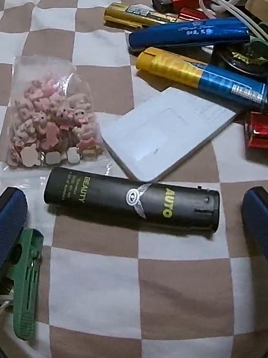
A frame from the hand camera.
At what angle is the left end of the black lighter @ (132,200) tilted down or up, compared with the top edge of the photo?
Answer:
11 deg up
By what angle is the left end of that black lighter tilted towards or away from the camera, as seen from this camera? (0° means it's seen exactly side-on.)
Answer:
6 deg away from the camera
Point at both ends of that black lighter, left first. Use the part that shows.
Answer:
(46,180) and (220,214)
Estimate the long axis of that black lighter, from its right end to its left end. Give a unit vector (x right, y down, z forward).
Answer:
(-0.98, -0.18, 0.10)
